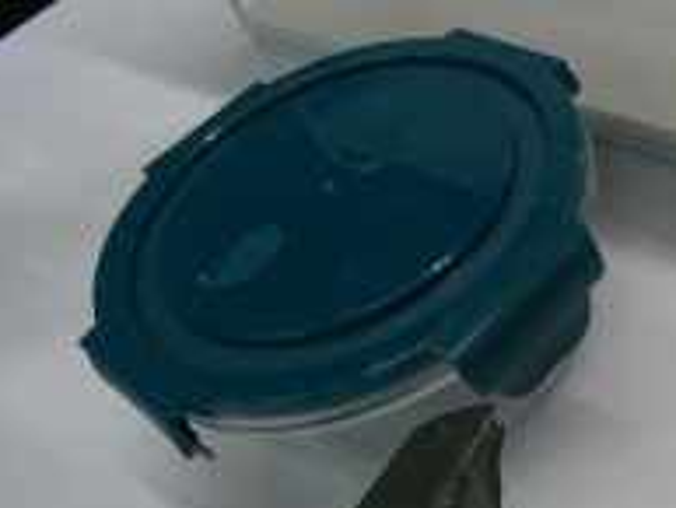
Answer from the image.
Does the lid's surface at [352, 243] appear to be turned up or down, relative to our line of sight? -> Up.
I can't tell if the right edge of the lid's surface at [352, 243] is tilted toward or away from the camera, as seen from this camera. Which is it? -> Toward the camera.
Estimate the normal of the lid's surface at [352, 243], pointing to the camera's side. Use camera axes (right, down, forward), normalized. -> x=-0.44, y=-0.65, z=-0.62
